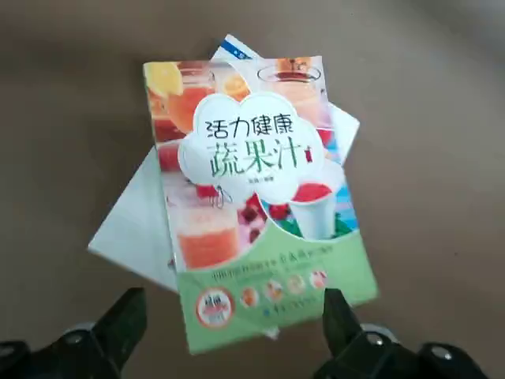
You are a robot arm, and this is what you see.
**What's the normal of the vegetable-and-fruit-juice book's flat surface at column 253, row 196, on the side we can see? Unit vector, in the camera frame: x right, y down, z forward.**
[0.27, -0.25, -0.93]

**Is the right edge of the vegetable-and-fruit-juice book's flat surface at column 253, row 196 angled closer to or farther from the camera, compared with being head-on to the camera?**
Farther

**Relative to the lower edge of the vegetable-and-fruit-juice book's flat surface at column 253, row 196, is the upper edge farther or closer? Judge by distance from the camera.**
Farther

